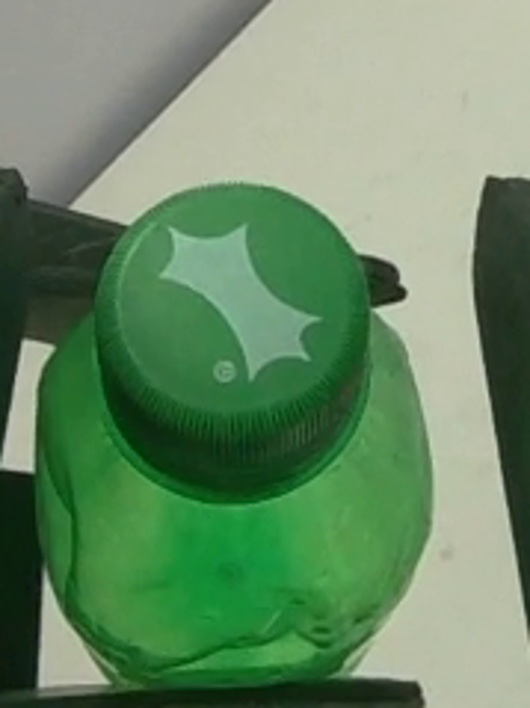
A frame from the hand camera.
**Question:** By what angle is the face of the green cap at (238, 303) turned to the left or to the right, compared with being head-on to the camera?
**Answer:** 0°

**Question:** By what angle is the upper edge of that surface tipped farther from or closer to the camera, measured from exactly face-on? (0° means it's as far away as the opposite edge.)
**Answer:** 14° farther from the camera

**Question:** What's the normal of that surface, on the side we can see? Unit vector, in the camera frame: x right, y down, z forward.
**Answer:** (0.01, -0.20, -0.98)

